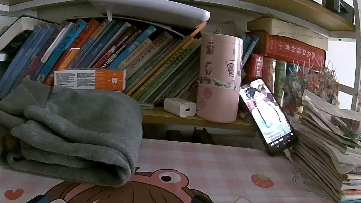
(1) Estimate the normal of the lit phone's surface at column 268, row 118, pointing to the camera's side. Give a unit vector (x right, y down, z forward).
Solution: (-0.13, -0.48, -0.87)
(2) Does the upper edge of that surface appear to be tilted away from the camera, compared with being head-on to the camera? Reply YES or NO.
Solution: YES
